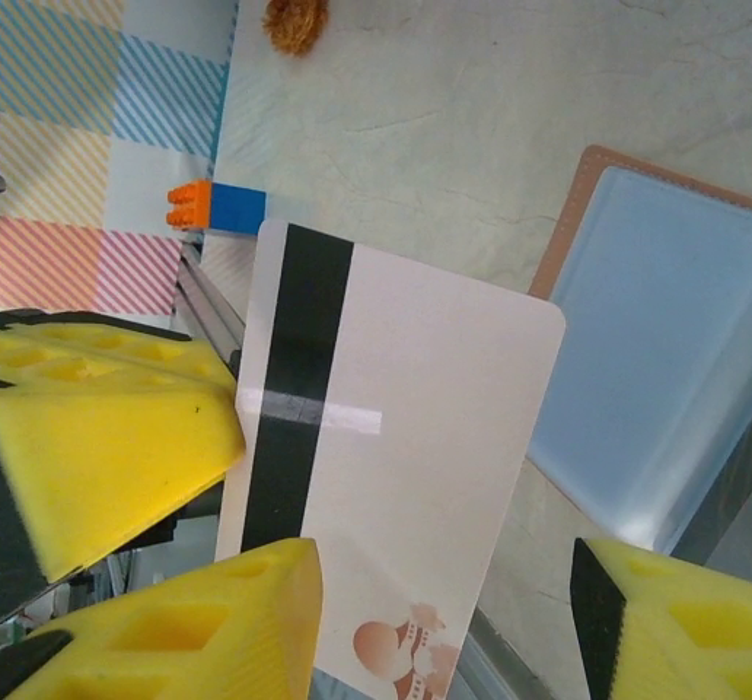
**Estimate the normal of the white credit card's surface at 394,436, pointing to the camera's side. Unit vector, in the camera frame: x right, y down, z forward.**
(-0.43, 0.20, -0.88)

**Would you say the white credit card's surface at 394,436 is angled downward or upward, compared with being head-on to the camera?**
Down

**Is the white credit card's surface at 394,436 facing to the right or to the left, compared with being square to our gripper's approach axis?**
Left

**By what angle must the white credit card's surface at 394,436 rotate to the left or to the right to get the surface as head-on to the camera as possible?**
Turn it right by 25 degrees

